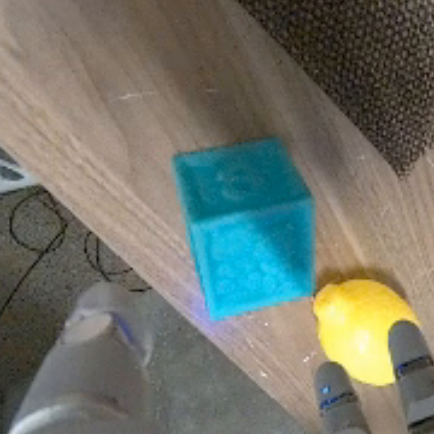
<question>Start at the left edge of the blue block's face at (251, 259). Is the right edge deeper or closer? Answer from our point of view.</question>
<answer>deeper</answer>
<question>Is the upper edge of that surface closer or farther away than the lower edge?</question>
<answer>closer</answer>
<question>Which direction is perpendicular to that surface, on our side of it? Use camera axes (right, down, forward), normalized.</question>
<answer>x=0.21, y=0.56, z=-0.80</answer>
